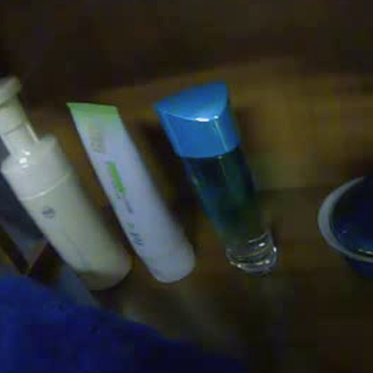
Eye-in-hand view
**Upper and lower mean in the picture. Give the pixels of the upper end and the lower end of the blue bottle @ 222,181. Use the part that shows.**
187,88 and 261,274

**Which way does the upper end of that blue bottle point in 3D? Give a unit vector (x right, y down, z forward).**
(-0.32, -0.75, -0.58)

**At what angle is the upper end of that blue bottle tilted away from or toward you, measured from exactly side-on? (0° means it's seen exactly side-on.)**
toward by 39°

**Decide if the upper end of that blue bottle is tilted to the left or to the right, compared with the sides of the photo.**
left

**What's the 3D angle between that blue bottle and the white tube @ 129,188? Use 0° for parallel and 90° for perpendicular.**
8°

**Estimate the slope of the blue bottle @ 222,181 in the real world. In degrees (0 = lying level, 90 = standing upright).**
87°

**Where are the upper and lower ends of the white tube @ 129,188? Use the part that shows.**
86,96 and 180,279

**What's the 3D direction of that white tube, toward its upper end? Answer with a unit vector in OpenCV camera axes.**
(-0.33, -0.83, -0.46)

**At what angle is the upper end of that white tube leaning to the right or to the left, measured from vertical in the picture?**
left by 27°

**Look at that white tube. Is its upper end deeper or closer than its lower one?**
closer

